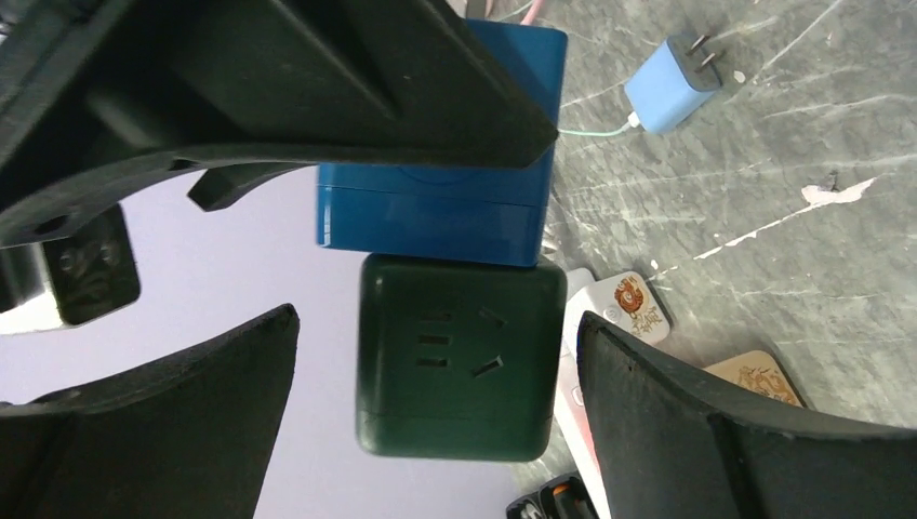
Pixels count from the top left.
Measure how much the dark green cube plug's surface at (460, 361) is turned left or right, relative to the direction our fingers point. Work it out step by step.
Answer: Normal (right, down, forward): x=0.02, y=0.11, z=-0.99
Fingers: x=0.01, y=-0.77, z=0.64
Result: 1 deg right
